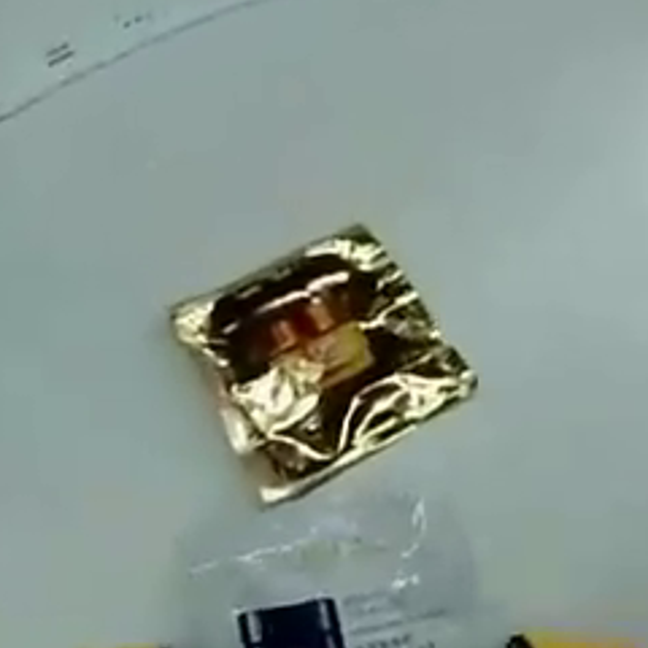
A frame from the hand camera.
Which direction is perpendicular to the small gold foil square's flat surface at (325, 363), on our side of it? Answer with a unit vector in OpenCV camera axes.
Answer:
[-0.02, -0.49, -0.87]
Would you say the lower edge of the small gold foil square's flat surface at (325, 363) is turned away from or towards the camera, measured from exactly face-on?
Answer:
towards the camera
